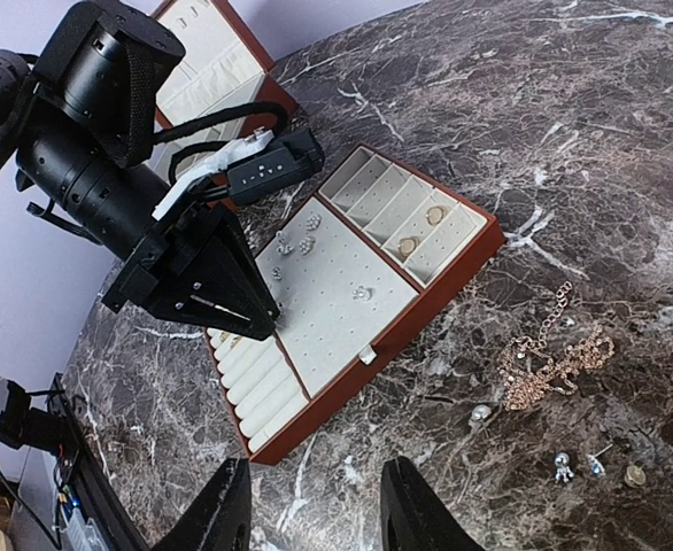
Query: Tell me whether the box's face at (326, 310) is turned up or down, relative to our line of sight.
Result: Up.
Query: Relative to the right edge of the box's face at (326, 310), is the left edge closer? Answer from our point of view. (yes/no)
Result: No.
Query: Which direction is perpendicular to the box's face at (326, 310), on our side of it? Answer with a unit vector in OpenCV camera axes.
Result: (-0.57, -0.44, -0.69)
